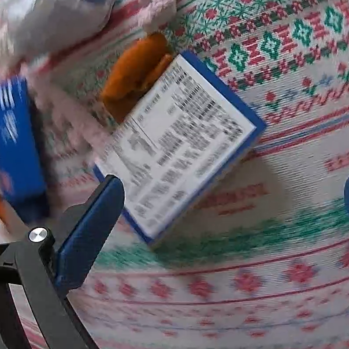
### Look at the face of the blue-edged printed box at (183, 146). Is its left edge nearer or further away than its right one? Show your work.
Normal (right, down, forward): x=-0.50, y=0.06, z=-0.86
Result: further away

